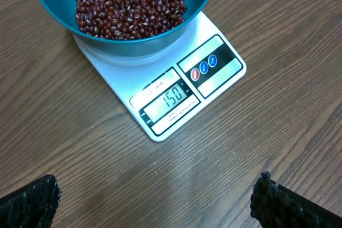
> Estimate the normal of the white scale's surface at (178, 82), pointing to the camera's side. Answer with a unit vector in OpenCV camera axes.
(0.13, -0.11, -0.99)
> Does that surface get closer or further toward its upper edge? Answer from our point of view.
Further
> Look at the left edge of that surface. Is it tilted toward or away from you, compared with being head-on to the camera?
Toward
